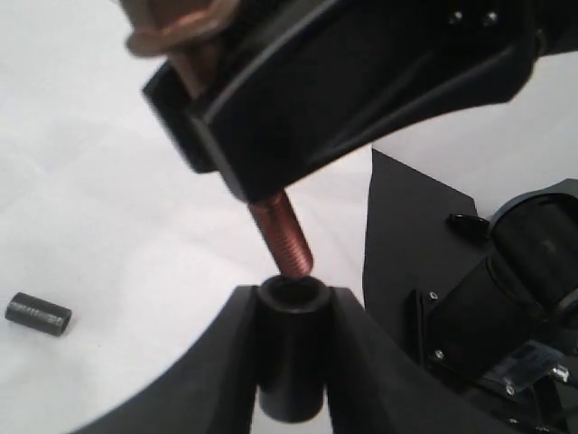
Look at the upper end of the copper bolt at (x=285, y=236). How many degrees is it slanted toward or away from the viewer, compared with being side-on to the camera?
Toward the viewer by 30 degrees.
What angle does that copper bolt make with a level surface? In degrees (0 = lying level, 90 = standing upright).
44 degrees.
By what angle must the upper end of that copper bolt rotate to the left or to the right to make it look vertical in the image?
Turn it to the right by 24 degrees.
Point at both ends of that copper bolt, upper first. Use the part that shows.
(x=266, y=197) and (x=303, y=277)
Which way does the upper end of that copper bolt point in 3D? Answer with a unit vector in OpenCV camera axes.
[-0.35, -0.81, -0.47]
